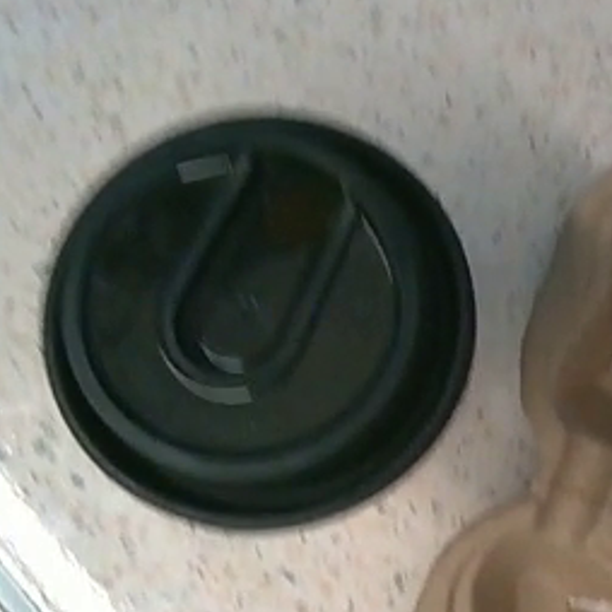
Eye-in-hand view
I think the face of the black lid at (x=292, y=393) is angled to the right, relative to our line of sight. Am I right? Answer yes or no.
No.

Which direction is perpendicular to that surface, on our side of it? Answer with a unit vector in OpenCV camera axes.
[-0.21, -0.20, -0.96]

